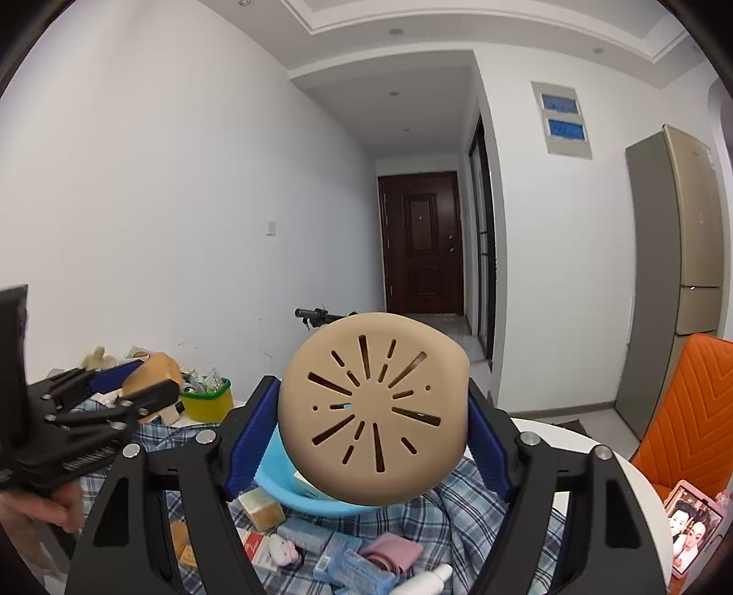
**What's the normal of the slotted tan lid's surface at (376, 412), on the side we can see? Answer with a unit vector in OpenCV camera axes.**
(-0.14, -0.52, -0.84)

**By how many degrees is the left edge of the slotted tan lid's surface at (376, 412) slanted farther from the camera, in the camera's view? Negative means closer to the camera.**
6

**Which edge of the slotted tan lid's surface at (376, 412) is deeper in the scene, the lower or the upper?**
Upper

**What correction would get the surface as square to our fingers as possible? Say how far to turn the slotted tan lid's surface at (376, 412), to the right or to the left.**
Turn it 12 degrees right

